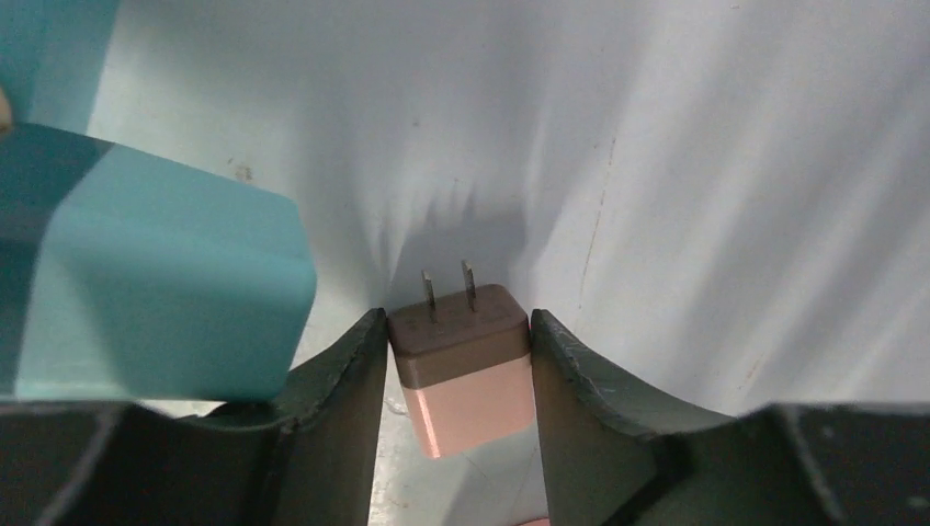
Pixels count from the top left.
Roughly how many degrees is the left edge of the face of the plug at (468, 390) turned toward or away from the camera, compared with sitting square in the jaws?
14 degrees toward the camera.
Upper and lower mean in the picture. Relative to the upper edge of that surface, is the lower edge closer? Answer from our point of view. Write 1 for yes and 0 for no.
0
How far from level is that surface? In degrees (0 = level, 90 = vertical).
5 degrees.
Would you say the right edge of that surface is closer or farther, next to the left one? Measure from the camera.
Farther.
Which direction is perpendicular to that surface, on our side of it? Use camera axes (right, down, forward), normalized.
x=0.24, y=0.39, z=-0.89
